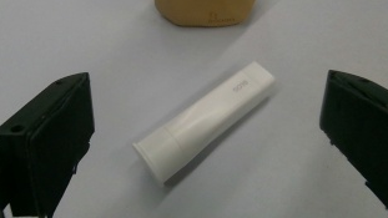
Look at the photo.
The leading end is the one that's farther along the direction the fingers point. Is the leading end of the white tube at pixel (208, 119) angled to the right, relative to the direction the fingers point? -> yes
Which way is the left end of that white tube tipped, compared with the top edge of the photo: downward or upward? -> downward
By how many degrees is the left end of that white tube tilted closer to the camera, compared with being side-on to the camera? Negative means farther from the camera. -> 23
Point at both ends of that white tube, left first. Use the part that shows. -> (147, 166) and (269, 72)
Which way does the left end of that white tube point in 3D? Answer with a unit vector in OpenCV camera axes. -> [-0.76, 0.55, -0.35]
